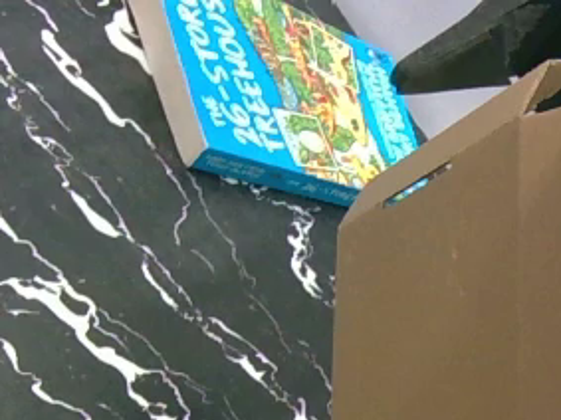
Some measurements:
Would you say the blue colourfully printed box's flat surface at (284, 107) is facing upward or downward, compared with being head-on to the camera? Upward.
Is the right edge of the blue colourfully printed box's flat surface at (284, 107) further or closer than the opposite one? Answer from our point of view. Further.
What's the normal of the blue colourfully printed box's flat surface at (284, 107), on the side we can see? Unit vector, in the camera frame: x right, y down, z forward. [0.62, -0.45, -0.64]
